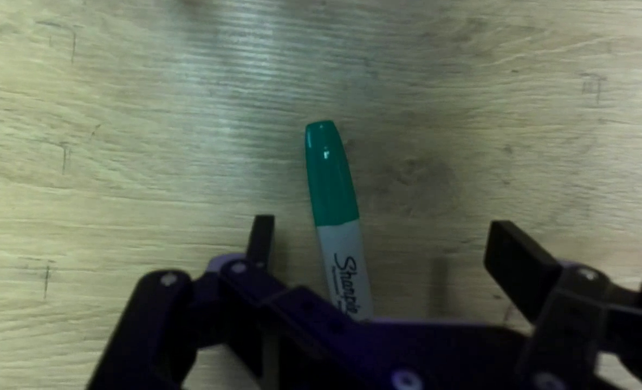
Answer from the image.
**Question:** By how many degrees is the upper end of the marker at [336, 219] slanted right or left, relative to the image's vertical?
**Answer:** 11 deg left

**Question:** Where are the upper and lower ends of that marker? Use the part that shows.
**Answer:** [317, 122] and [356, 320]

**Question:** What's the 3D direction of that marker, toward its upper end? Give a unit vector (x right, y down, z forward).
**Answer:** x=-0.19, y=-0.98, z=-0.07

